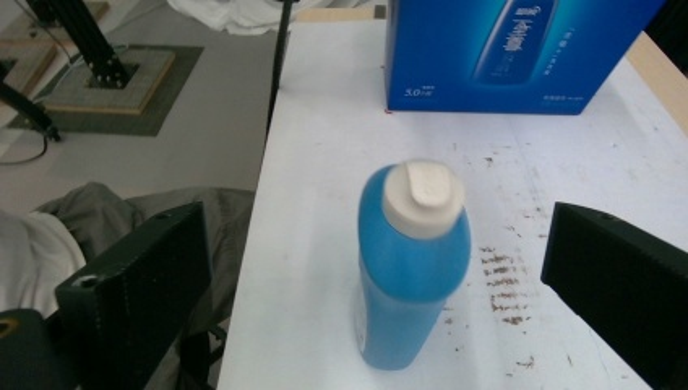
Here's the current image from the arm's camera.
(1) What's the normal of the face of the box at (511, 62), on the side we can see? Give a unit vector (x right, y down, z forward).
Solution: (-0.03, 0.82, -0.57)
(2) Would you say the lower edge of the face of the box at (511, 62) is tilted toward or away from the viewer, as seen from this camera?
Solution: away from the viewer
